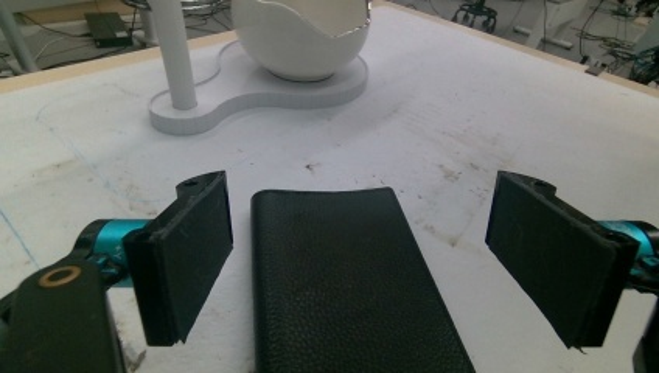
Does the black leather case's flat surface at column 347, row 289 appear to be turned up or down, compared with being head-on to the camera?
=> Up
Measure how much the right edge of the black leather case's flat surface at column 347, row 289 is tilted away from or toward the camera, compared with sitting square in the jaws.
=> Away by 7°
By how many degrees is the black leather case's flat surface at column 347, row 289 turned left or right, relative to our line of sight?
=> Right by 11°
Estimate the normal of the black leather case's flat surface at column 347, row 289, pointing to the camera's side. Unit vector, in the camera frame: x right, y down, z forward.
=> [0.12, -0.75, -0.66]
